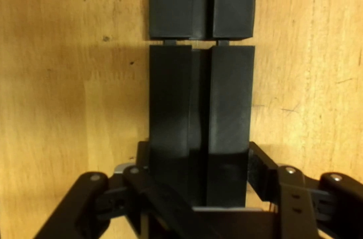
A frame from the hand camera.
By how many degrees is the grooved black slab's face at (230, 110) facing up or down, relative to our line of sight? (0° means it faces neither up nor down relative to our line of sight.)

5° down

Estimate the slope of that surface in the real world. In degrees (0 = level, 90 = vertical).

4°

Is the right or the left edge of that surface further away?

the right edge

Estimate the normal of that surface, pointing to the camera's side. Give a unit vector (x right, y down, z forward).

x=0.18, y=0.11, z=-0.98

